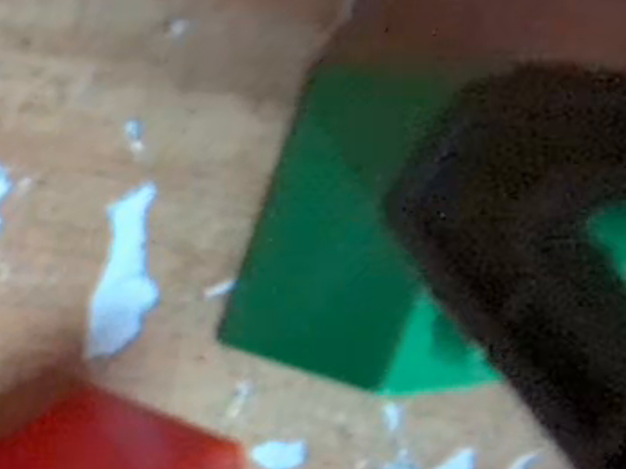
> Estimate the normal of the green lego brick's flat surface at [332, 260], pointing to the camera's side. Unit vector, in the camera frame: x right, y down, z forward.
[-0.48, 0.09, -0.87]
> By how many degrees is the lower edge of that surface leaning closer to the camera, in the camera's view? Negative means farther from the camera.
-6
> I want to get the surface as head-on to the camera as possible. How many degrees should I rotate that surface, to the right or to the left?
turn it to the right by 29 degrees
